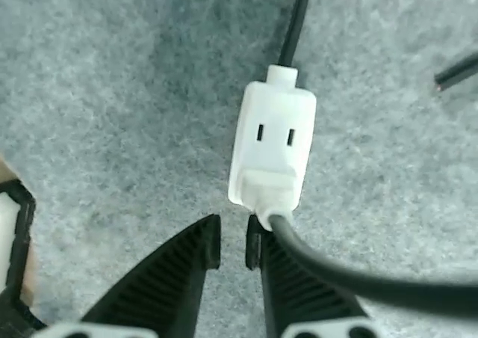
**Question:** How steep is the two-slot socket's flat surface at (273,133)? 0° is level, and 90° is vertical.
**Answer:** 2°

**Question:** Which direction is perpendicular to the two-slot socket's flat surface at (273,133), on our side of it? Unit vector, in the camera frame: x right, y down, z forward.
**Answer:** (0.00, 0.22, -0.98)

